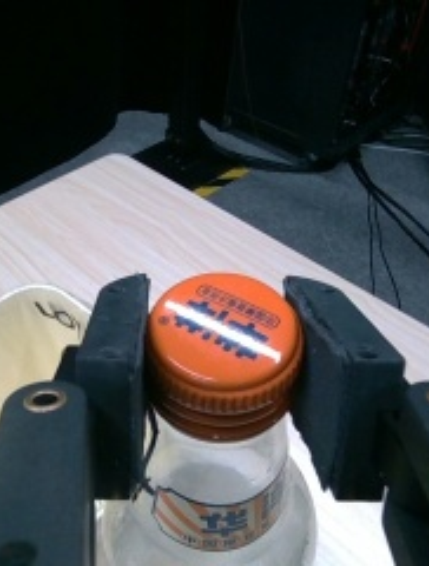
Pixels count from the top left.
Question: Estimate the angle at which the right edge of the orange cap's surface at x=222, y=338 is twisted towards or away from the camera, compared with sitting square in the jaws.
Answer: 0 degrees

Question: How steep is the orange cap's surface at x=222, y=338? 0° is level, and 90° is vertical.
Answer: 2 degrees

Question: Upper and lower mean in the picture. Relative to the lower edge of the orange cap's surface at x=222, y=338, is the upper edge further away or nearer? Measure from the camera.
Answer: Further away

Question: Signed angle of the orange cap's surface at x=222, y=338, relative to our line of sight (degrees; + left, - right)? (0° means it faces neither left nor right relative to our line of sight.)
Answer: -6

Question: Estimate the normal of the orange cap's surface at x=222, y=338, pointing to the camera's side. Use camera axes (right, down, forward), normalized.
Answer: x=0.06, y=-0.73, z=-0.68

